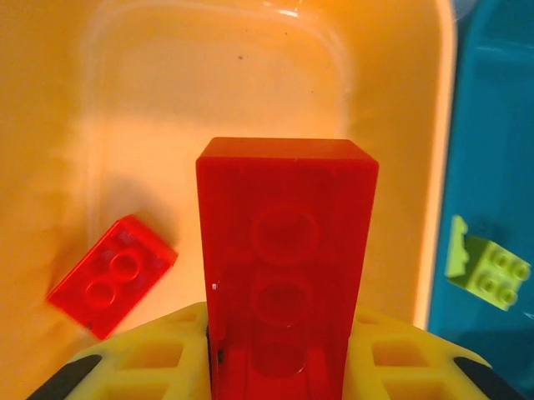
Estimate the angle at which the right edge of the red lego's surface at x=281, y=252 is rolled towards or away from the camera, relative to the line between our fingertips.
2 degrees away from the camera
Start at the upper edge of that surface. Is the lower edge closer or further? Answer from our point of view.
further
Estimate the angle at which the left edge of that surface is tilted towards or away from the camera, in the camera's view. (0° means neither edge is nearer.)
3 degrees towards the camera
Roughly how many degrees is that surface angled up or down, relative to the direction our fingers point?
3 degrees up
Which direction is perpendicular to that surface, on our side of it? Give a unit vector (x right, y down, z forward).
[0.01, 0.38, -0.93]
